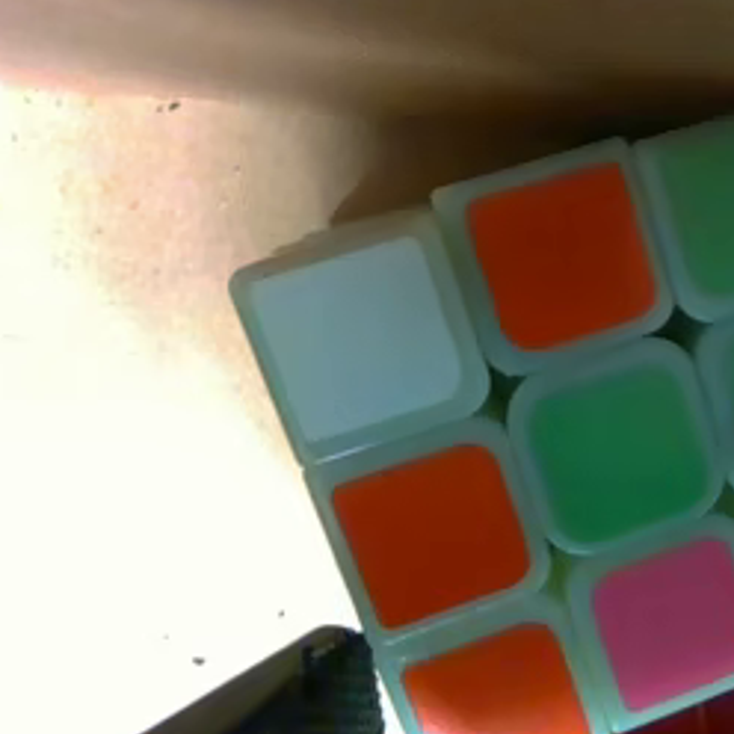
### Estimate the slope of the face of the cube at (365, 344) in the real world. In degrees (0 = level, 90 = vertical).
2 degrees

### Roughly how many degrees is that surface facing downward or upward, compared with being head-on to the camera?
down by 7 degrees

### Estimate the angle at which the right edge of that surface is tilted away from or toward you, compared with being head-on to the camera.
toward by 8 degrees

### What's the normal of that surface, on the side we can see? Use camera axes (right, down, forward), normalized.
[-0.13, 0.14, -0.98]

